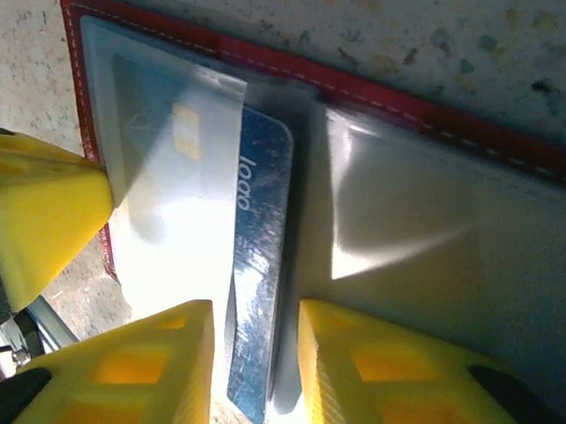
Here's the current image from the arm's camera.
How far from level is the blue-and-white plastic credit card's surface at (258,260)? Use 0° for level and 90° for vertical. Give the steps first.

Normal (right, down, forward): (-0.61, 0.40, -0.68)
Up: (-0.64, 0.40, -0.65)
Result: 2°.

